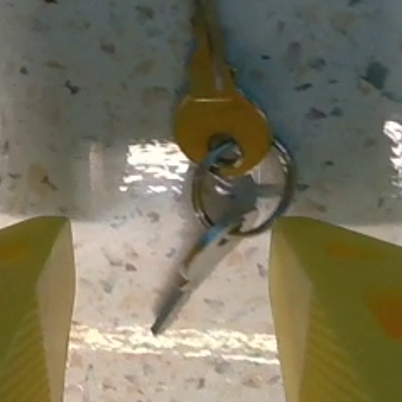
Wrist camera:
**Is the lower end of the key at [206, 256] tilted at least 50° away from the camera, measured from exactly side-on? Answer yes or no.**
no

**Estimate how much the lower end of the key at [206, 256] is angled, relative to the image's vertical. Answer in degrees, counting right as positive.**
-37

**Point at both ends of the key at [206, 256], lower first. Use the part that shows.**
[150, 331] and [260, 184]

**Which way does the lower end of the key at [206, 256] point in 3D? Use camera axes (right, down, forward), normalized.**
x=-0.51, y=0.69, z=0.51

